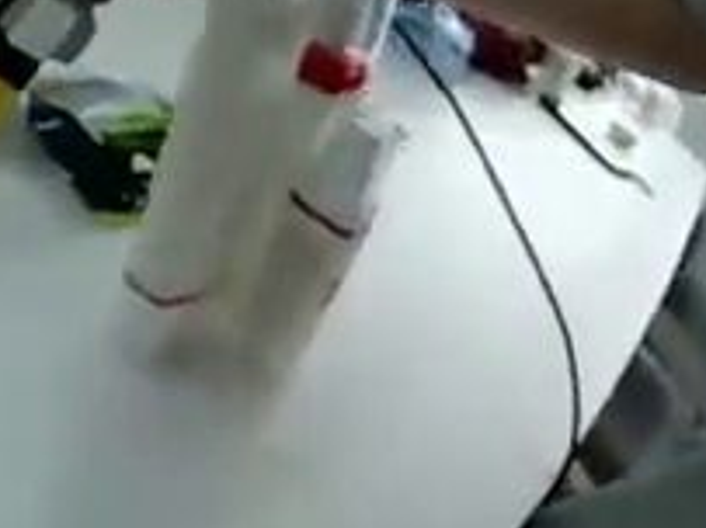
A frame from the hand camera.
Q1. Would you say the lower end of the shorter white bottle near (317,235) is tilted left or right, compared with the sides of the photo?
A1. Left

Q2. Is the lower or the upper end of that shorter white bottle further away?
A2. Lower

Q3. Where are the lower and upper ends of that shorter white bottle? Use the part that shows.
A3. (255,360) and (371,108)

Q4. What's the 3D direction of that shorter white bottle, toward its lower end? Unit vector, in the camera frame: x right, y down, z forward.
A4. x=-0.45, y=0.79, z=0.42

